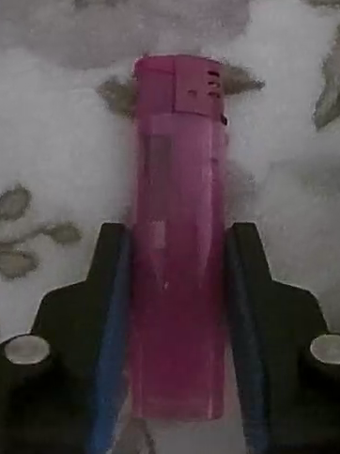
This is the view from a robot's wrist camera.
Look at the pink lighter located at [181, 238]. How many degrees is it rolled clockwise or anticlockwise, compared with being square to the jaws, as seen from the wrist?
2° clockwise

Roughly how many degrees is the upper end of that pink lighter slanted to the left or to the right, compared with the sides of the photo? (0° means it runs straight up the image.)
2° right

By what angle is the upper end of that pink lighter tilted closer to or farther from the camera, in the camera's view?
5° farther

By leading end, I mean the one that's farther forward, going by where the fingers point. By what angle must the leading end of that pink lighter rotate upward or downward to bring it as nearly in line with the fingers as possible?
turn it 56° down

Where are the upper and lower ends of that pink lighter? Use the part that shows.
[187, 55] and [174, 421]

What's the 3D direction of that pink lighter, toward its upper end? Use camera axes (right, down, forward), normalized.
[0.04, -1.00, 0.09]

